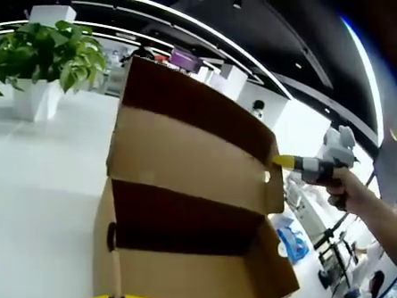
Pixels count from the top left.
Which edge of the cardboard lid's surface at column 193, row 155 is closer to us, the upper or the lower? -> lower
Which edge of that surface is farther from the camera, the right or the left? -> right
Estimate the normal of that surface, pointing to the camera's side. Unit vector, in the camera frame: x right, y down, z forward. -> [0.60, -0.30, -0.74]
